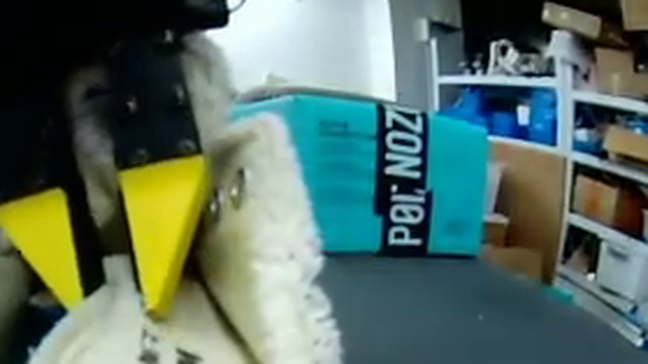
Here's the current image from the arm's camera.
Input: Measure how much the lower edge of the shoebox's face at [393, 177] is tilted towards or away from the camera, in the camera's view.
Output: 8° away.
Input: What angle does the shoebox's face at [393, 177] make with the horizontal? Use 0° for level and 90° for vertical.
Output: 89°.
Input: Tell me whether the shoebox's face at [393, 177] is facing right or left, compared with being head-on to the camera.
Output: Right.
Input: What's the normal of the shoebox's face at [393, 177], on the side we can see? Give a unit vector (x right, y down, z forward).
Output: (0.44, 0.11, -0.89)
